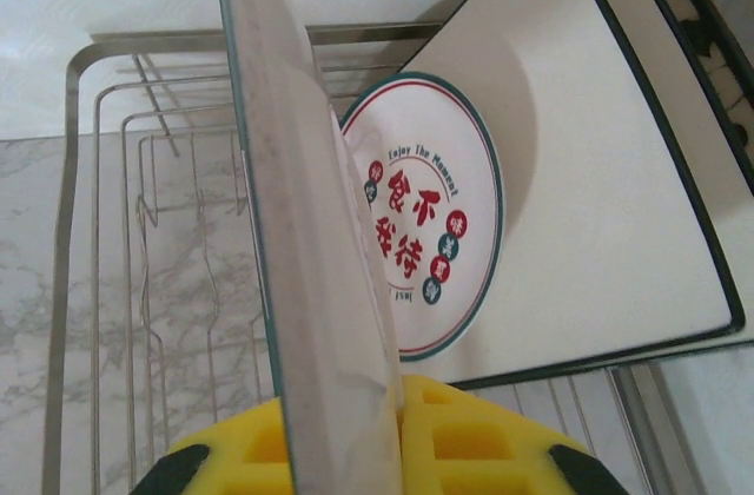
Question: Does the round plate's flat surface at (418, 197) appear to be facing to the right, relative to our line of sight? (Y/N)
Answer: N

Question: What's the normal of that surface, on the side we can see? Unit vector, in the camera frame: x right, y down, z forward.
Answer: [-0.79, 0.04, -0.61]

